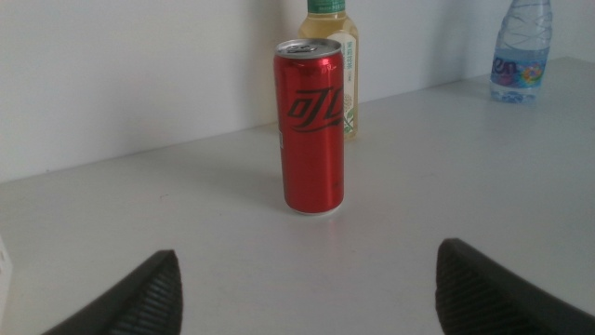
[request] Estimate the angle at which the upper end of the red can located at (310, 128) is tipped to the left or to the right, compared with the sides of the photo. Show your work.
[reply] Ends: upper (307, 39); lower (313, 213)
Result: 2 degrees left
